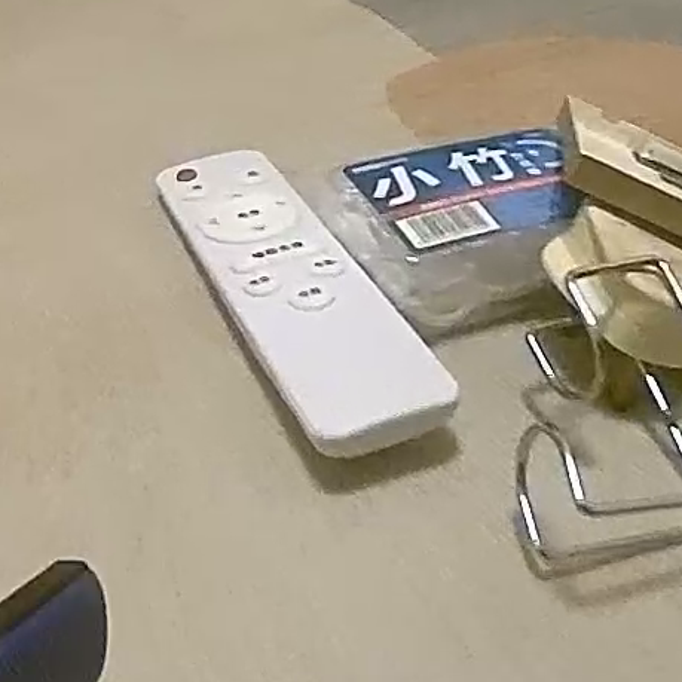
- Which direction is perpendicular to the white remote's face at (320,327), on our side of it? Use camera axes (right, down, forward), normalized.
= (-0.04, -0.78, -0.63)
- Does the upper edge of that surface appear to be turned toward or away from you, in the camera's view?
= away
